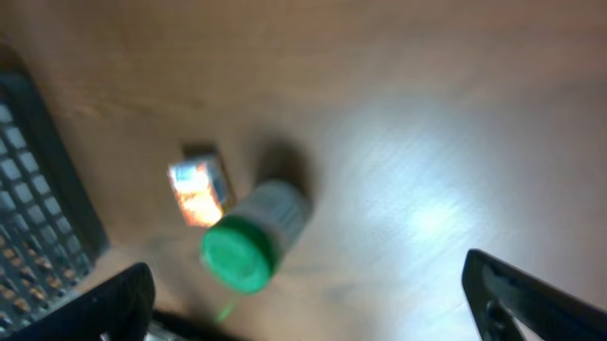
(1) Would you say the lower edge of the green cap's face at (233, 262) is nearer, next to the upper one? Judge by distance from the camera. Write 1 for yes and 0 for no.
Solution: 0
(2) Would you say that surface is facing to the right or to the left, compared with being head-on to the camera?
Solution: left
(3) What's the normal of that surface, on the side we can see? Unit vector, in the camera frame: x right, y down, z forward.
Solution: [-0.42, 0.40, -0.81]
